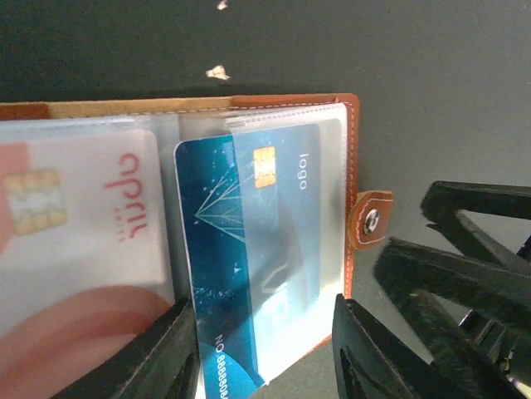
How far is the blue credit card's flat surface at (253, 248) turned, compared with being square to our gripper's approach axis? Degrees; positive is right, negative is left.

43

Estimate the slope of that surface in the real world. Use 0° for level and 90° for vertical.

4 degrees

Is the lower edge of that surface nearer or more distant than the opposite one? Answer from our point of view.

more distant

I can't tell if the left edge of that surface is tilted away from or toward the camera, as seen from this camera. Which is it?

toward the camera

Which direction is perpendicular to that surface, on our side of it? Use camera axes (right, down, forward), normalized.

[0.66, 0.19, -0.73]

